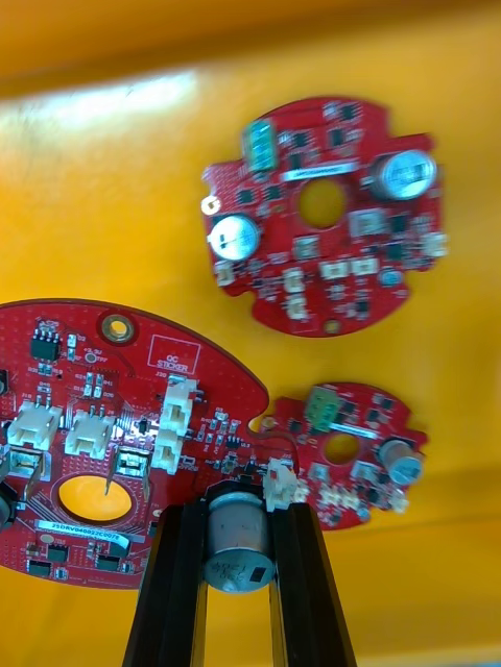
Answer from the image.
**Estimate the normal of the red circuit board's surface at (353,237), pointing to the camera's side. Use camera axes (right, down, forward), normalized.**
[-0.01, 0.31, -0.95]

